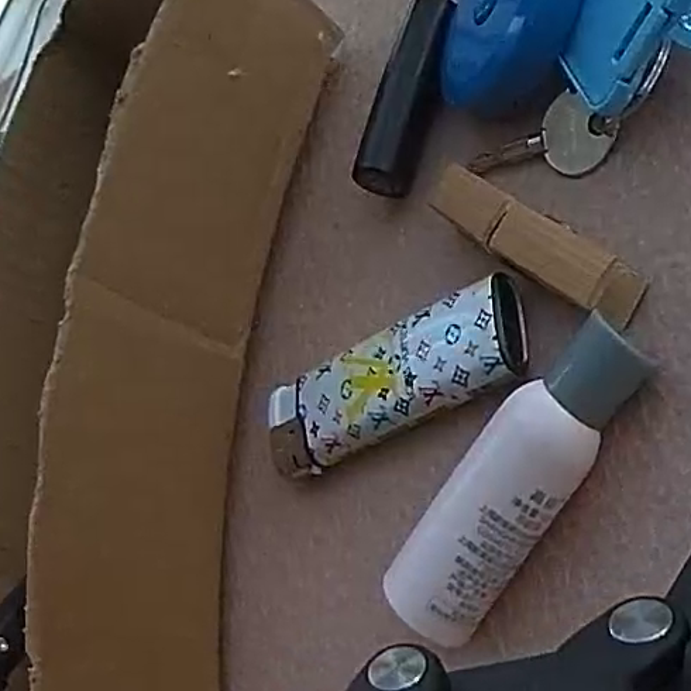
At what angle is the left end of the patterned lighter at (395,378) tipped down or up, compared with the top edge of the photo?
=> 30 deg down
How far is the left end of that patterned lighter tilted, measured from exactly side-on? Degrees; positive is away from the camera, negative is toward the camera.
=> 39
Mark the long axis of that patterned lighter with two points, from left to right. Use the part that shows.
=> (270,454) and (524,305)
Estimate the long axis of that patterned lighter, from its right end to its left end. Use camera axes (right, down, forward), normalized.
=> [-0.67, 0.38, 0.64]
